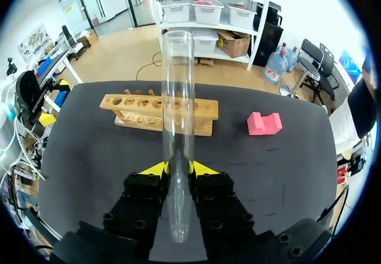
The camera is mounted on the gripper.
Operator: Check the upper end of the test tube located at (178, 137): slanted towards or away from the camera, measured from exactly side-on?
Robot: towards the camera
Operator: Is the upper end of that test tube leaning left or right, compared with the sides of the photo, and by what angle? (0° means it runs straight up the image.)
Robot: 1° left
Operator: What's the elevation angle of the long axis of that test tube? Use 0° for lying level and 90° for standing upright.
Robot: 26°
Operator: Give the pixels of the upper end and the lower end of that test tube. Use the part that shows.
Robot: (178, 30) and (181, 242)
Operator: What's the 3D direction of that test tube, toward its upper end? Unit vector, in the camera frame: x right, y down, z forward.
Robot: [-0.01, -1.00, -0.07]
